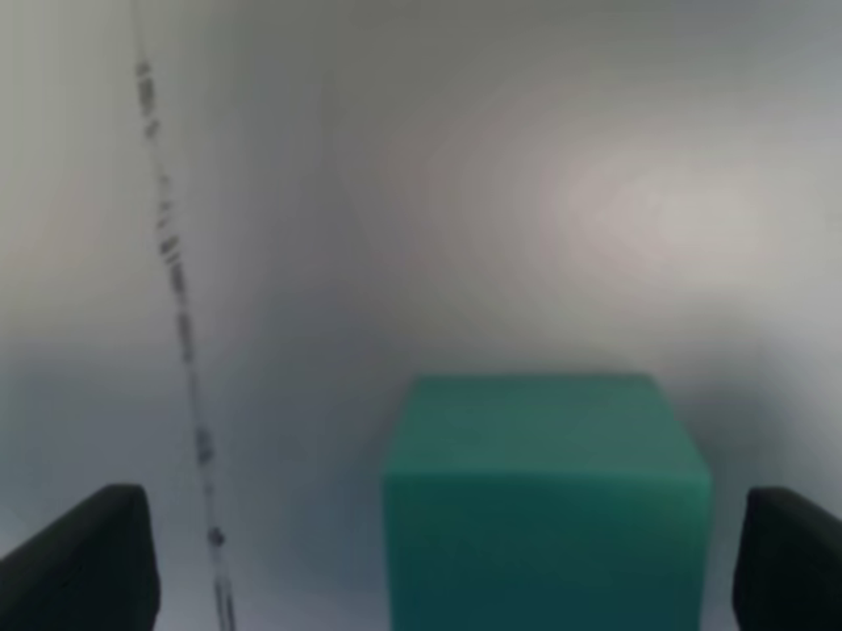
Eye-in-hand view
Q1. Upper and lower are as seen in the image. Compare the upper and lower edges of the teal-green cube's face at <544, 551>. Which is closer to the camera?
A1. upper

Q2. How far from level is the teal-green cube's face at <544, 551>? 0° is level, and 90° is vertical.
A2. 3 degrees

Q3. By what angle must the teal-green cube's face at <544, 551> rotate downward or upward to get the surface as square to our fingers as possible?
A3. turn it down by 11 degrees

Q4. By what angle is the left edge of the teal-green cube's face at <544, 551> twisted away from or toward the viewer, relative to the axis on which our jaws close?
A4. away by 5 degrees

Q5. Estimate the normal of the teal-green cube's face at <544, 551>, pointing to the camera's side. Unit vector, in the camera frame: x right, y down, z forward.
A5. [-0.09, 0.21, -0.97]

